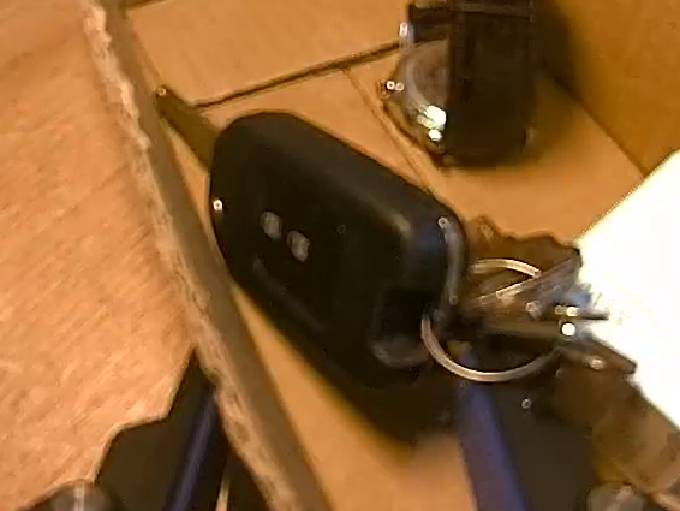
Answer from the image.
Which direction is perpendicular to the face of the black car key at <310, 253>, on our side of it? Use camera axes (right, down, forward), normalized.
[-0.77, 0.14, -0.62]

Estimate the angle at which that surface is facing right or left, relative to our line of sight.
54° left

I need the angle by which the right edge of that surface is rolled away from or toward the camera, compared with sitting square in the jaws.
52° toward

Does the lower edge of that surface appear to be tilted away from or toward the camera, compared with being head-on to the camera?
away

